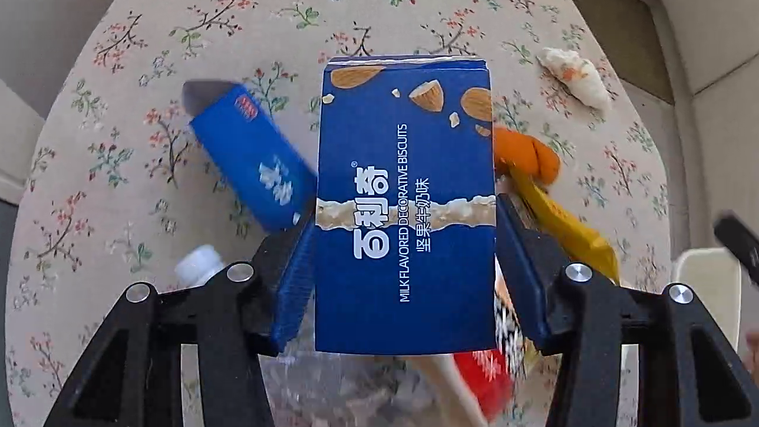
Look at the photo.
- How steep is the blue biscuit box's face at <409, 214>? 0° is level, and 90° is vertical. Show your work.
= Normal (right, down, forward): x=-0.07, y=-0.02, z=-1.00
Up: x=0.21, y=-0.13, z=-0.97
Result: 17°
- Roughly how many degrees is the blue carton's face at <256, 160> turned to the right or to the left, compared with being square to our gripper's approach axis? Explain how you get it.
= Normal (right, down, forward): x=0.20, y=-0.10, z=-0.98
Fingers: x=0.07, y=-0.52, z=0.85
Result: to the right by 19°
